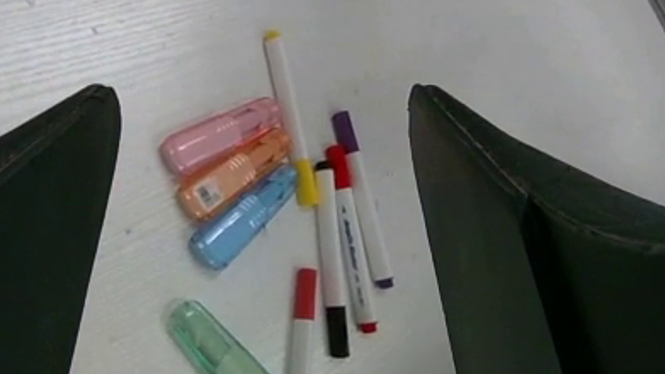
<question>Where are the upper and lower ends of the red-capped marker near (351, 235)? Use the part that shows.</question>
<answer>(336, 145) and (368, 333)</answer>
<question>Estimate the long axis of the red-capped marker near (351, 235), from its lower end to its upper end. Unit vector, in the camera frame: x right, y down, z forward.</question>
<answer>[-0.16, -0.99, 0.06]</answer>
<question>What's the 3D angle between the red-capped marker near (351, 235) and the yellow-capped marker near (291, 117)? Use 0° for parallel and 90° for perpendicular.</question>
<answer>5°</answer>
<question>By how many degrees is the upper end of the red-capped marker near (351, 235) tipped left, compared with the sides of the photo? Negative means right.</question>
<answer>10</answer>
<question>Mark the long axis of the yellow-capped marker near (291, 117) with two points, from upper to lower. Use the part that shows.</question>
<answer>(269, 30) and (313, 206)</answer>
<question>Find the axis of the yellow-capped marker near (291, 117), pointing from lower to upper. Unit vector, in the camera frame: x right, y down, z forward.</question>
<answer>[-0.25, -0.97, 0.03]</answer>
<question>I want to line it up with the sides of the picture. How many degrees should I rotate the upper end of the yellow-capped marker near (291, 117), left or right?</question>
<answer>turn it 14° right</answer>
